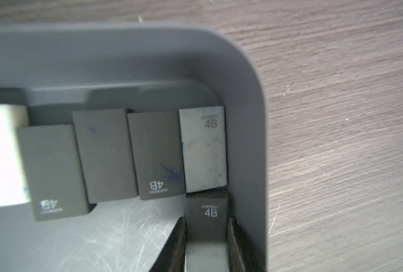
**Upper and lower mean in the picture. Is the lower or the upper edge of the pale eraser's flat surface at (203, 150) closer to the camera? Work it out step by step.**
Normal (right, down, forward): [0.18, 0.07, -0.98]
Result: The upper edge

